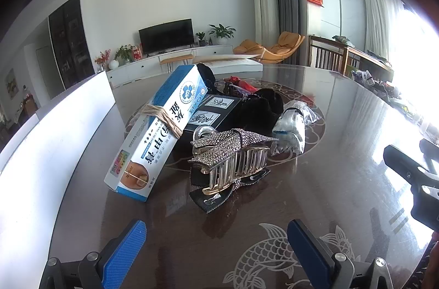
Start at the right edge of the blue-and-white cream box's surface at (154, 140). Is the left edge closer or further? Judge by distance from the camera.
Closer

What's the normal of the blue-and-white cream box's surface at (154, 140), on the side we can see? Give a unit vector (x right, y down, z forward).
[0.87, 0.25, -0.42]

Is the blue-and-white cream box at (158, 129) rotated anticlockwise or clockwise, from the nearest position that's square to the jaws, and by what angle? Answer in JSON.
{"direction": "clockwise", "degrees": 27}

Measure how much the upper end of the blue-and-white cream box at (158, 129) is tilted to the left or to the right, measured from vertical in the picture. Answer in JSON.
{"direction": "right", "degrees": 31}

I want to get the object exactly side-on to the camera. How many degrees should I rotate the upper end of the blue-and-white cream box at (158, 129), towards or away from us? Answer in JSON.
{"turn": "towards", "degrees": 18}

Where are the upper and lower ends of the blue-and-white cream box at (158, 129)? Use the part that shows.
(200, 67) and (123, 196)

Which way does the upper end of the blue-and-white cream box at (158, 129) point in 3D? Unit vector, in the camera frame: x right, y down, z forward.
[0.41, -0.85, 0.34]

